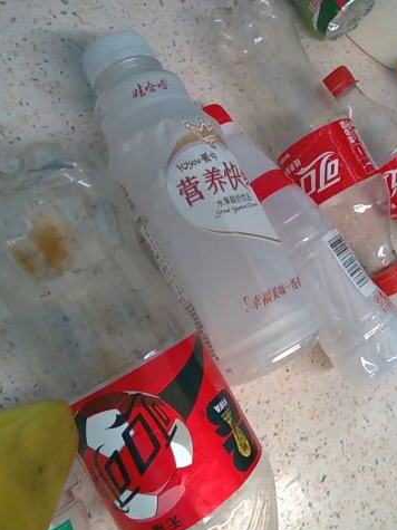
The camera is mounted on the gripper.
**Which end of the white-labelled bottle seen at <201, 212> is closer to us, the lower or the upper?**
The lower end

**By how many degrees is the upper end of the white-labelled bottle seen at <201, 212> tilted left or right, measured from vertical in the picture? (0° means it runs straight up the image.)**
30 degrees left

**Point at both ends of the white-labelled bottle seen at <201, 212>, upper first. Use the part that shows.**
<101, 37> and <287, 362>

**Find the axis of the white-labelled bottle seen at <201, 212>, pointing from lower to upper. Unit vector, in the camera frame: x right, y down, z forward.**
x=-0.48, y=-0.86, z=0.14

